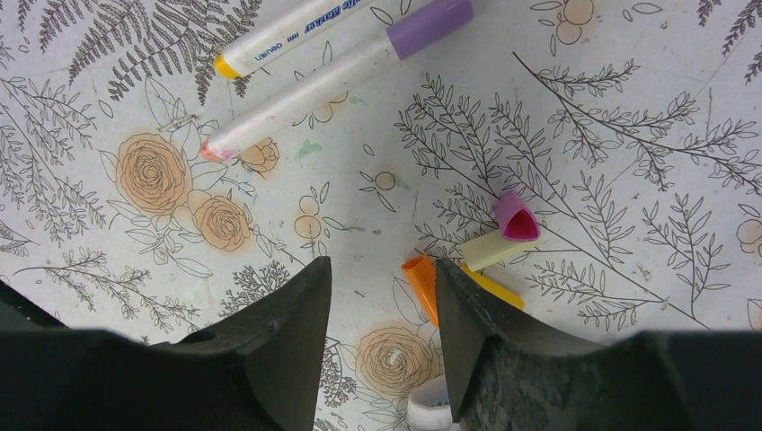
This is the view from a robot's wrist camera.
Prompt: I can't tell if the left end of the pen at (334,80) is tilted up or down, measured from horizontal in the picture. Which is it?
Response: down

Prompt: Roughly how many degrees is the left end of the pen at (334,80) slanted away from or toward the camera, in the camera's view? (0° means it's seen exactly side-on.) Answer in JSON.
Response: {"direction": "away", "degrees": 13}

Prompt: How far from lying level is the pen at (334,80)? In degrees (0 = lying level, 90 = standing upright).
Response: 2 degrees

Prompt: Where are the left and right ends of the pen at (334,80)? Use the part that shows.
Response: (203,156) and (471,2)

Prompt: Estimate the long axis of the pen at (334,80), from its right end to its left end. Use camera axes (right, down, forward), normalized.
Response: [-0.88, 0.41, 0.24]

